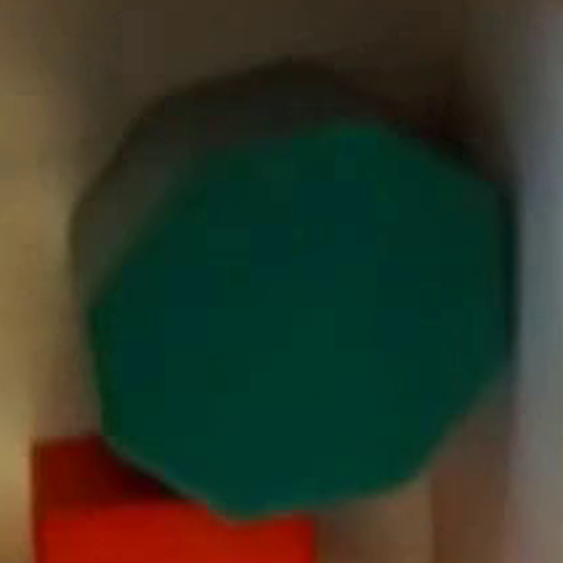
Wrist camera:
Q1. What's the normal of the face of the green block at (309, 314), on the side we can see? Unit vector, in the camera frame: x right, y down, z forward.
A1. [0.18, 0.27, -0.94]

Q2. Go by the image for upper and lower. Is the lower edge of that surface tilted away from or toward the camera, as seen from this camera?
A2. Away from the camera

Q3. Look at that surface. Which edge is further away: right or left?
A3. The right edge

